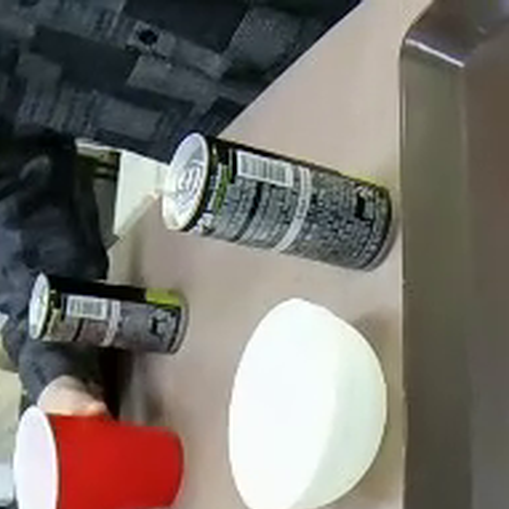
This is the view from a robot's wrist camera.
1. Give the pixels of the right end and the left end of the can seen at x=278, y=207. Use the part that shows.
x=391, y=234 and x=164, y=184
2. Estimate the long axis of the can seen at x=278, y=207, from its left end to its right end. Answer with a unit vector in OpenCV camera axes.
[0.91, 0.19, 0.36]
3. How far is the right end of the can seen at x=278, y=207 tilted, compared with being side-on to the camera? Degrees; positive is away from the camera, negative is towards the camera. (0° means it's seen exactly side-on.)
22
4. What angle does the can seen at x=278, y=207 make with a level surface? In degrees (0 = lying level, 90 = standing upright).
87 degrees
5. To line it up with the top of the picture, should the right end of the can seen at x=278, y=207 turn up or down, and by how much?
turn it 12 degrees up
